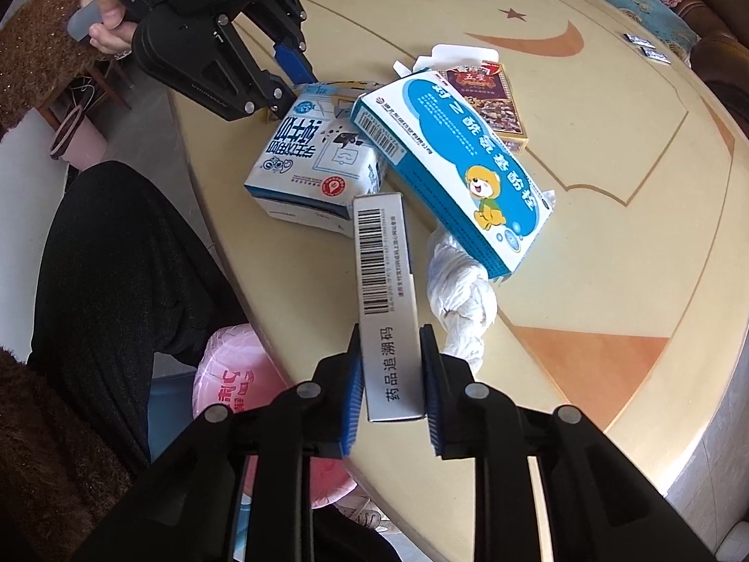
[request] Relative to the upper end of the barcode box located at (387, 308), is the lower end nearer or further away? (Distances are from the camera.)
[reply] Nearer.
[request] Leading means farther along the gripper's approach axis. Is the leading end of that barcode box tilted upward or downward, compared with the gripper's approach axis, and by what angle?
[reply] Upward by 58°.
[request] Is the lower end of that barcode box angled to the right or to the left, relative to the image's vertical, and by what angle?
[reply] To the right by 5°.
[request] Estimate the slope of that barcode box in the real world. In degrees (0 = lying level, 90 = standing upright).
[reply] 1°.
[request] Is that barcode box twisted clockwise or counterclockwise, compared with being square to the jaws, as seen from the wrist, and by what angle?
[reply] Counterclockwise by 6°.
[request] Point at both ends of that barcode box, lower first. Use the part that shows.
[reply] (398, 422) and (377, 193)
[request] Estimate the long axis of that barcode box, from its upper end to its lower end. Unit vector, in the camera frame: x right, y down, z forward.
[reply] [0.08, 0.97, -0.23]
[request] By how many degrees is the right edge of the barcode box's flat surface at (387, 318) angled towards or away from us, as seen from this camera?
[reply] Towards us by 1°.
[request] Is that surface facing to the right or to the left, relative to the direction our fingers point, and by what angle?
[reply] 0°.
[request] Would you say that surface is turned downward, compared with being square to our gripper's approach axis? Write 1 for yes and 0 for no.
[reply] 0
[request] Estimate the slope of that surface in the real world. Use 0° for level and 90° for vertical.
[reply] 2°.
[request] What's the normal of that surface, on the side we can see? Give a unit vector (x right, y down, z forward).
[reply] [-0.06, -0.23, -0.97]
